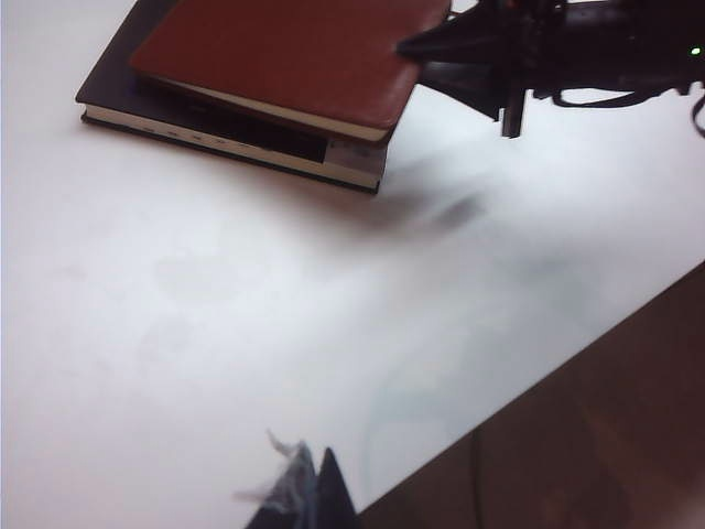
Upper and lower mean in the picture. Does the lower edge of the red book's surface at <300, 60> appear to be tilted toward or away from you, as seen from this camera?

toward

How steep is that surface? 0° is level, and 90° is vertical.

19°

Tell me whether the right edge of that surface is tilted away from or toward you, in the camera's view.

toward

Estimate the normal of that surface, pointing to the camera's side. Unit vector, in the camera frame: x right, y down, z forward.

x=-0.12, y=-0.45, z=-0.88

